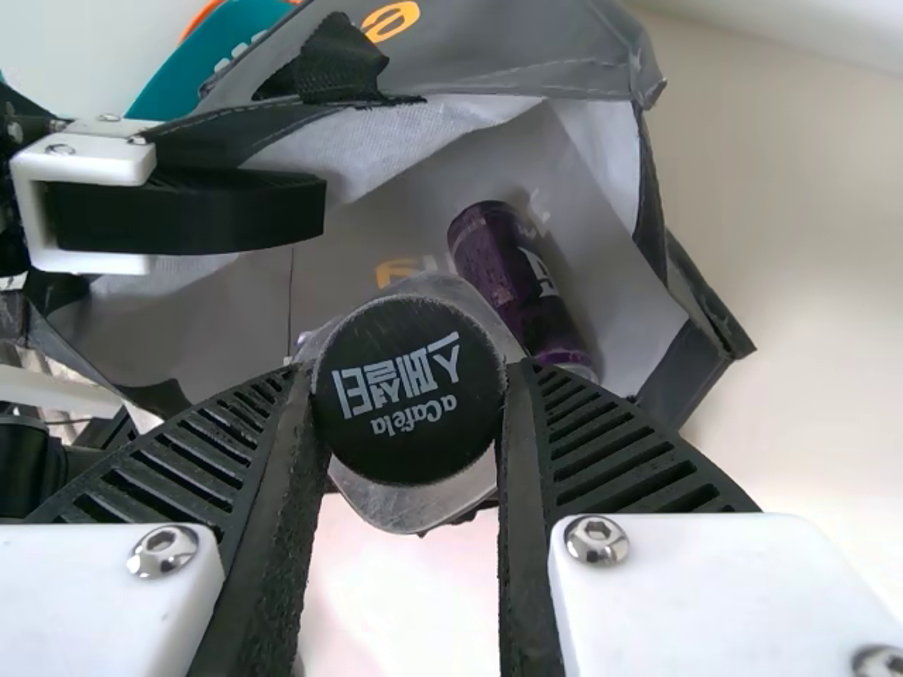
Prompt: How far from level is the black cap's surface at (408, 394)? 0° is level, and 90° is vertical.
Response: 34 degrees

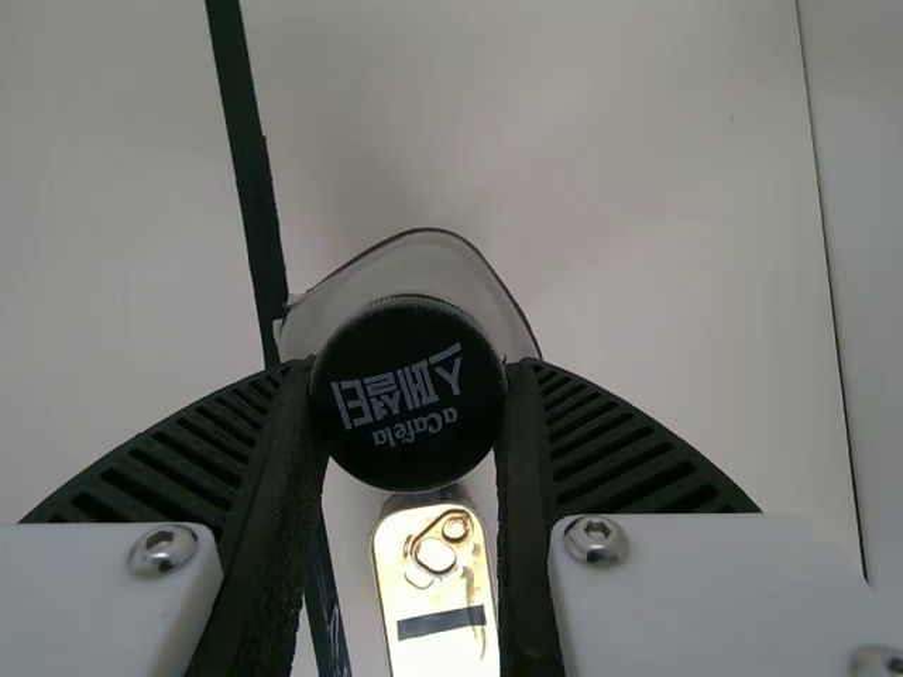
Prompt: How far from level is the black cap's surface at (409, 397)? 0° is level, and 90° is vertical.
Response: 8 degrees

